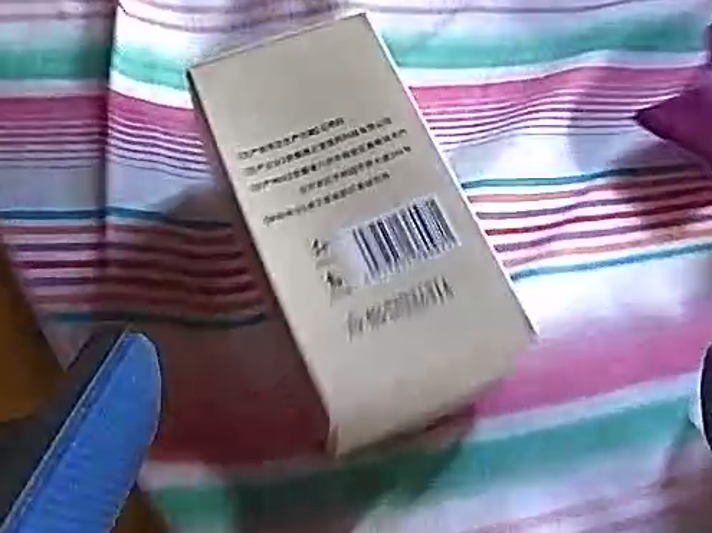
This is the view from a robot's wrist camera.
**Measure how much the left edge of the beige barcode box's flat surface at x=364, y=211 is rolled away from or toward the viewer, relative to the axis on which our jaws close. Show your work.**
Normal (right, down, forward): (0.03, -0.35, -0.94)
Line between the fingertips: (1.00, 0.01, -0.07)
Result: 5 degrees toward

